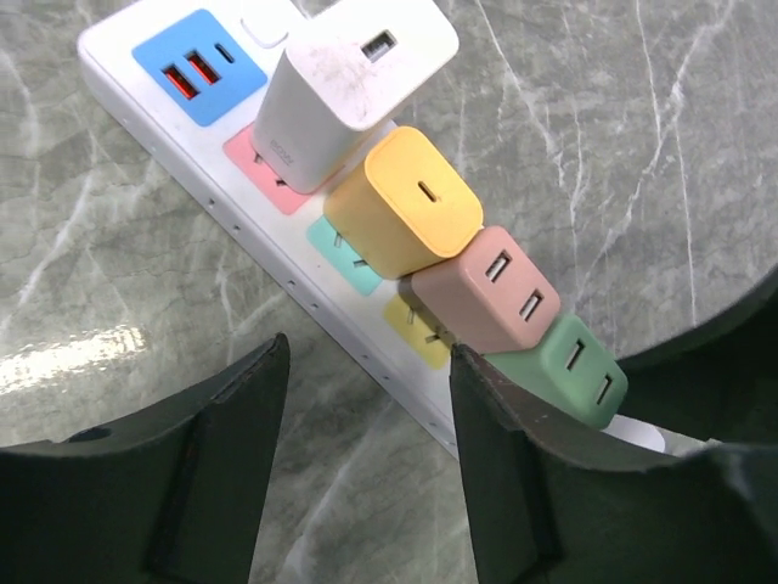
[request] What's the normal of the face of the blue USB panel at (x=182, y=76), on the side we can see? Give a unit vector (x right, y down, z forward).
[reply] (0.42, -0.13, -0.90)
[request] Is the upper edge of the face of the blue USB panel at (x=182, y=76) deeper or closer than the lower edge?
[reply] deeper
